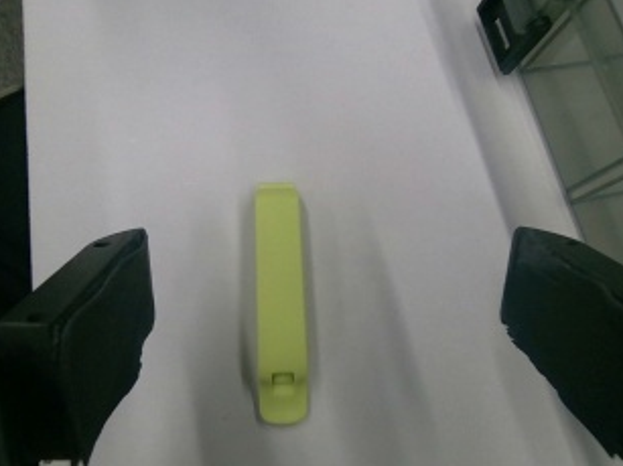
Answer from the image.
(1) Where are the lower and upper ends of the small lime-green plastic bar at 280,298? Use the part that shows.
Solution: 283,424 and 277,183
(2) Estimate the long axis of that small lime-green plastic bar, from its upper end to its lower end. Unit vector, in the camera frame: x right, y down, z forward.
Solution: x=0.05, y=0.96, z=-0.29
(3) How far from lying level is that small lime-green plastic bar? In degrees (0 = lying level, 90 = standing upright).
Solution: 3 deg
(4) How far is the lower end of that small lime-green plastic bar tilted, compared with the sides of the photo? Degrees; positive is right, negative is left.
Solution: 2
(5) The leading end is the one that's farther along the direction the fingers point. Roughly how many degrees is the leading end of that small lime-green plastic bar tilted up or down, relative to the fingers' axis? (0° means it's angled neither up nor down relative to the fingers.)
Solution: 54 deg up
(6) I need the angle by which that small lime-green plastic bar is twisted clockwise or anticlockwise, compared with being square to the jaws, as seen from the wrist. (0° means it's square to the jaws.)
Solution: 3 deg anticlockwise
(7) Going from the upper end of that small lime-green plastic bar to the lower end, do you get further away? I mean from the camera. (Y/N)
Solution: N
